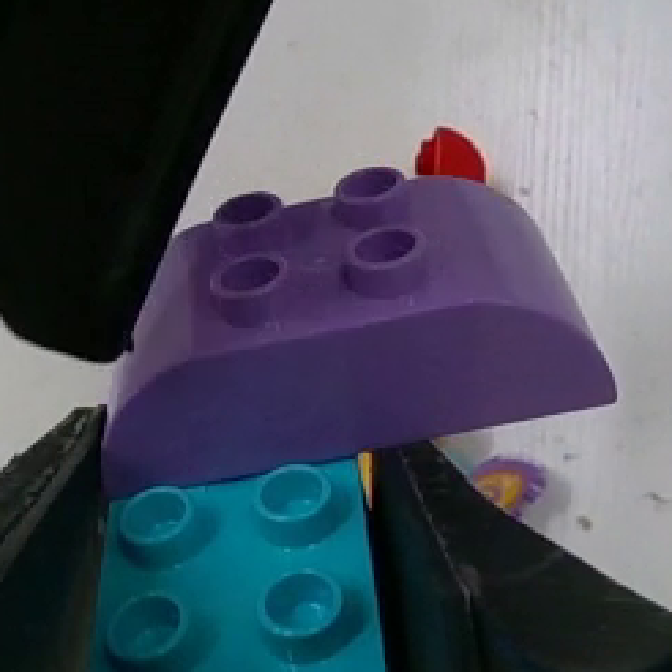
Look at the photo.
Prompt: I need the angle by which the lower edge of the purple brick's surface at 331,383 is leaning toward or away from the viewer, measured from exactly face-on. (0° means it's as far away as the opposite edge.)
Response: 33° away from the viewer

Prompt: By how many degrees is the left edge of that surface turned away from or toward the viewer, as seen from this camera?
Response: 3° toward the viewer

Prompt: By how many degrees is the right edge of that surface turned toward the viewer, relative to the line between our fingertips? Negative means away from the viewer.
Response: 0

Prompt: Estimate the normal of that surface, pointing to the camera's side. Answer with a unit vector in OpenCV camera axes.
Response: (0.05, 0.50, -0.86)

